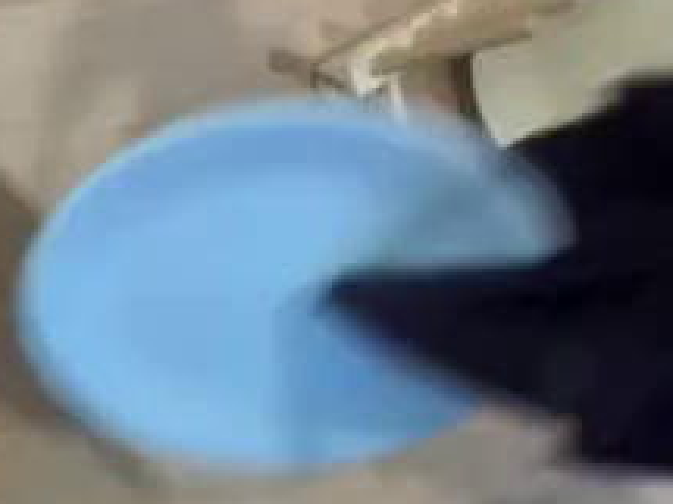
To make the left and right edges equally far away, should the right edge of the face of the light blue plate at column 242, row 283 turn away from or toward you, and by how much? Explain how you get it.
Normal (right, down, forward): [0.12, 0.52, -0.85]
Result: Turn it 5° toward me

